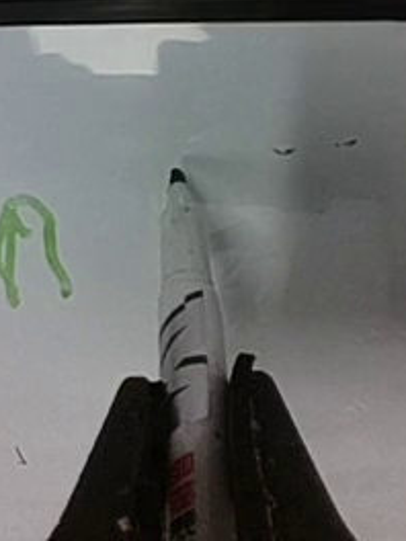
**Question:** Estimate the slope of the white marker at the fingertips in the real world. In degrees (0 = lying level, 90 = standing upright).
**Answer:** 34 deg

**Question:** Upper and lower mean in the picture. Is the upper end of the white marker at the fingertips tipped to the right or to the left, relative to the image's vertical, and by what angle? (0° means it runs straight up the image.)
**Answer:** To the left by 4 deg

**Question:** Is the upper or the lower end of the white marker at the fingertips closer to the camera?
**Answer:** The lower end

